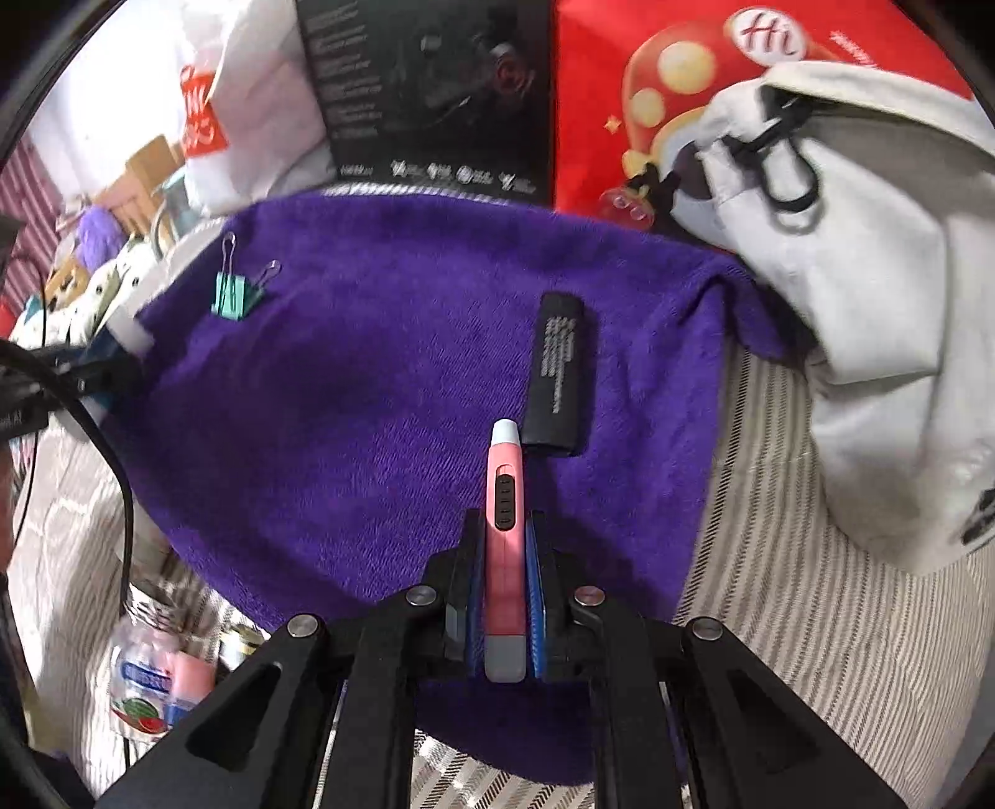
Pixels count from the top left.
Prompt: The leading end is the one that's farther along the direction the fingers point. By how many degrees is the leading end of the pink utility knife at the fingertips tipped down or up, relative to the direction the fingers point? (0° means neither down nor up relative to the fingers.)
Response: up by 42 degrees

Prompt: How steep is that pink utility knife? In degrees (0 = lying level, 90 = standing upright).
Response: 5 degrees

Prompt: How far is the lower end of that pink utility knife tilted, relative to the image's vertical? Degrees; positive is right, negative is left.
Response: 0

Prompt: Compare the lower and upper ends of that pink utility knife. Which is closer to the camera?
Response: the lower end

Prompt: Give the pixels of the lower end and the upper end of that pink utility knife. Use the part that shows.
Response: [506, 682] and [505, 419]

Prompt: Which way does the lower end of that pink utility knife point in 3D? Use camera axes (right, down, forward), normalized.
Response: x=-0.01, y=0.81, z=-0.59

